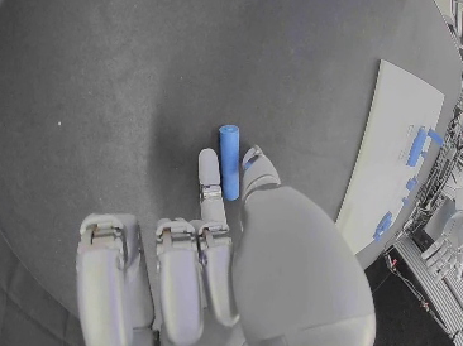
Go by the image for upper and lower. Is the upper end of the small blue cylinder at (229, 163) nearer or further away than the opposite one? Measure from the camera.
nearer
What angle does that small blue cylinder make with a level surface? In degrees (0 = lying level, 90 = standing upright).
1°
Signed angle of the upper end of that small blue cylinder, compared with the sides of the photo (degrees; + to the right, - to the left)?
-1
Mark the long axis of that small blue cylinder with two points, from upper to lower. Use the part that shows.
(229, 125) and (230, 201)
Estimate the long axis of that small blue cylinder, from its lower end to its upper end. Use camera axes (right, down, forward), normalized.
x=-0.02, y=-0.85, z=-0.52
